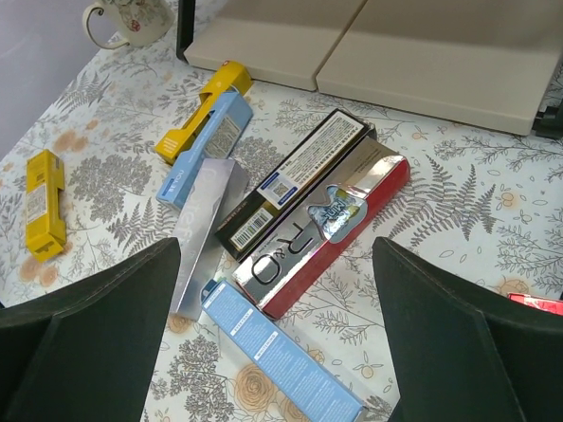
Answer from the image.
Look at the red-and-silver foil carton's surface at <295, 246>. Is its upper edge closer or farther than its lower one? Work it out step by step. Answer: Normal (right, down, forward): x=-0.31, y=-0.43, z=-0.85
Result: Farther
